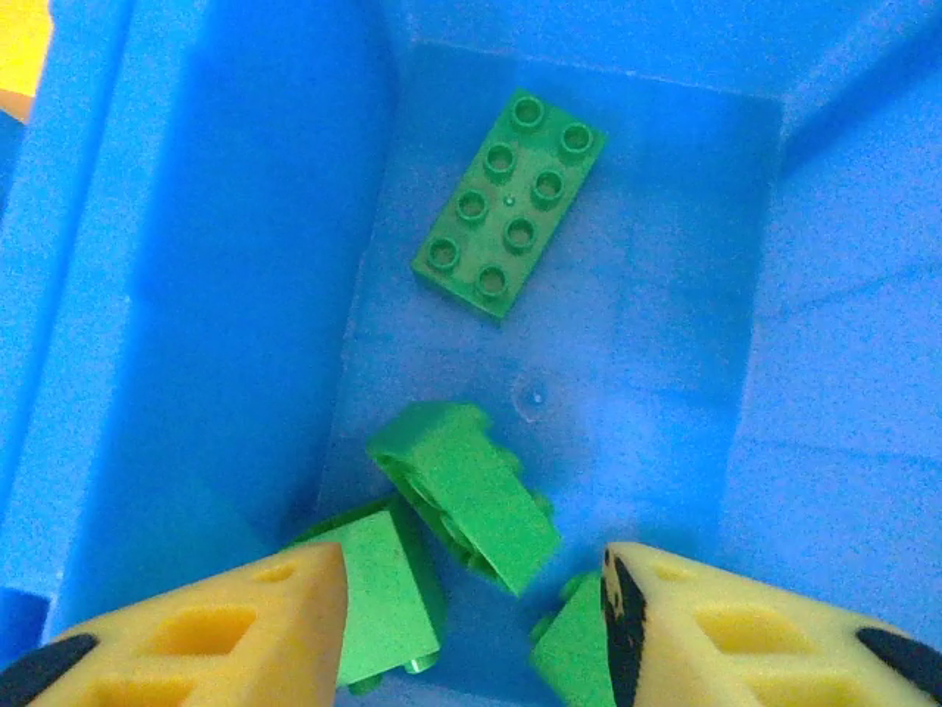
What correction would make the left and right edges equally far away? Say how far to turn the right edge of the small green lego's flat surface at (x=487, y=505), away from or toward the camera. Turn it 14° toward the camera.
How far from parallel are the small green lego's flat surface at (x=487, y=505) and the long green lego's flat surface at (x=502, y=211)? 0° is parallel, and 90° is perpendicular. 15°.
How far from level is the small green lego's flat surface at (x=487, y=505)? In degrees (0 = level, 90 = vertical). 15°.
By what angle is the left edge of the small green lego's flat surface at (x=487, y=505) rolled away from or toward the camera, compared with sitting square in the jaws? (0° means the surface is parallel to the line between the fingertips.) 13° toward.
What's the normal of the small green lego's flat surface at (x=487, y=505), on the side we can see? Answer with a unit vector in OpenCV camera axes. (0.22, -0.19, -0.96)
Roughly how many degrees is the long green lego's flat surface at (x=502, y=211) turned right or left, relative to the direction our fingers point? 0°.
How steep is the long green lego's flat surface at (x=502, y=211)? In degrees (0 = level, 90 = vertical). 0°.
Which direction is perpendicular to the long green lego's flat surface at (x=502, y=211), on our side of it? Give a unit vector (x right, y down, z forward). (0.00, -0.07, -1.00)
